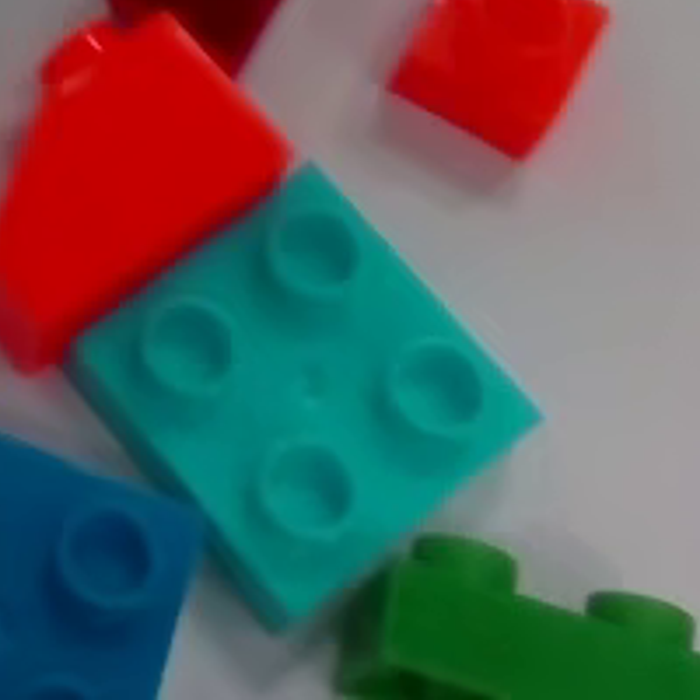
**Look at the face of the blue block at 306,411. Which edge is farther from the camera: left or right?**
Right.

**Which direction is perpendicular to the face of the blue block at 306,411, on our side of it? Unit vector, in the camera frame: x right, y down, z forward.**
[0.23, -0.26, -0.94]

